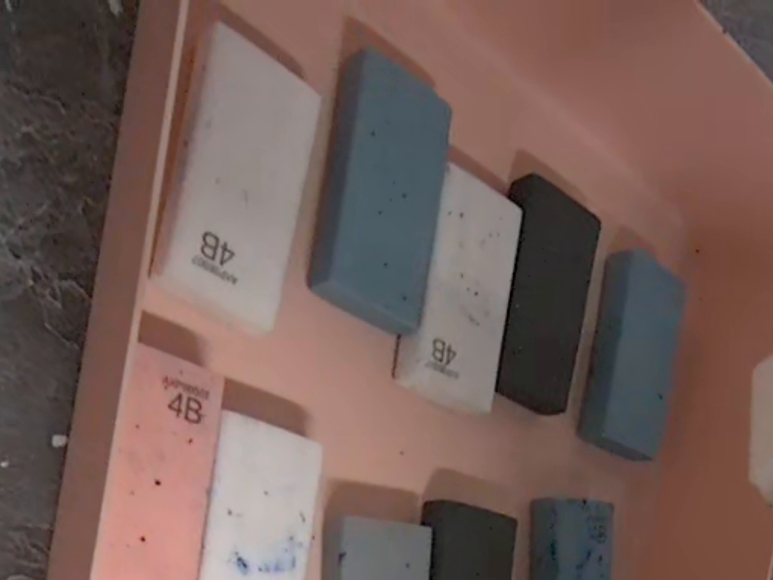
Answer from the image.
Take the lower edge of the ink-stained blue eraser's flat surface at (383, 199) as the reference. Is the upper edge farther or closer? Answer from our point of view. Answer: farther
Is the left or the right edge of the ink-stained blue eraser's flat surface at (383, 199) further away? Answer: right
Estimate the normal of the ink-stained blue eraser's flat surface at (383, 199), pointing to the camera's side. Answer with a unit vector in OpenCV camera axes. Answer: x=0.54, y=-0.13, z=-0.83
